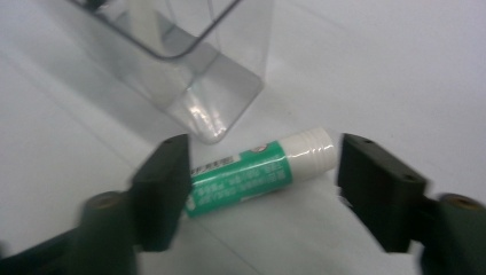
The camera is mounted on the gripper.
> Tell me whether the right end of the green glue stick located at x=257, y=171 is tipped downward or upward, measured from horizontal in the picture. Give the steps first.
Ends: right x=333, y=145; left x=181, y=197
Result: Up.
